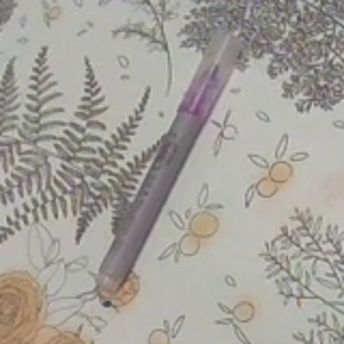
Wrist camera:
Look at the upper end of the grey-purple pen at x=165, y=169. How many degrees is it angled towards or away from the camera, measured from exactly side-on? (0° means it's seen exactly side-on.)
away by 14 deg
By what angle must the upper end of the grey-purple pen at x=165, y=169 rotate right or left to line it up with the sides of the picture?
turn it left by 27 deg
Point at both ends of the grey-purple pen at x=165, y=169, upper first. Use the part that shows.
x=234, y=34 and x=100, y=296
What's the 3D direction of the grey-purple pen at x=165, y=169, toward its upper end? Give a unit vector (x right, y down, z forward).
x=0.44, y=-0.87, z=0.24
